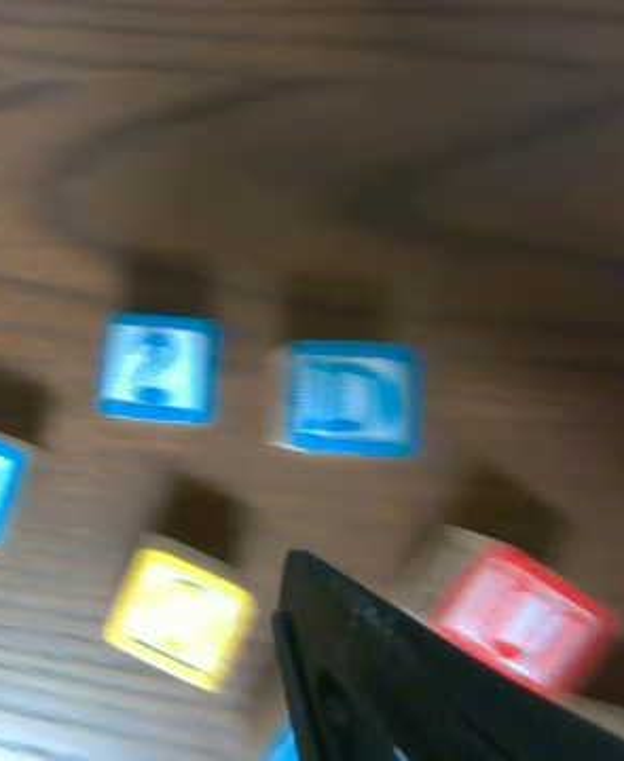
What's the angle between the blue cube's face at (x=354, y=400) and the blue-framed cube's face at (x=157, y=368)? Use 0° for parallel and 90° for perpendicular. 1 degree.
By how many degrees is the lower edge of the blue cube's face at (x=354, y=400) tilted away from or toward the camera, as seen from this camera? Toward by 4 degrees.
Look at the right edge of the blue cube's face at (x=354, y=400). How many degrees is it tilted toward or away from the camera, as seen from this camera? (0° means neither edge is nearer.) Away by 14 degrees.
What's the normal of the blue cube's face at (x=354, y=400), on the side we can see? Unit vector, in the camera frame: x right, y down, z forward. [0.19, -0.09, -0.98]
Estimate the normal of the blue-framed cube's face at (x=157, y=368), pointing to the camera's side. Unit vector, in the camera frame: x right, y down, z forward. [0.18, -0.09, -0.98]
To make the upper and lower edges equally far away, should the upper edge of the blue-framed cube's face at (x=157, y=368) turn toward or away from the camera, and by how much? Turn it toward the camera by 6 degrees.
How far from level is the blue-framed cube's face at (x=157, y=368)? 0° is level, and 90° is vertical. 2 degrees.
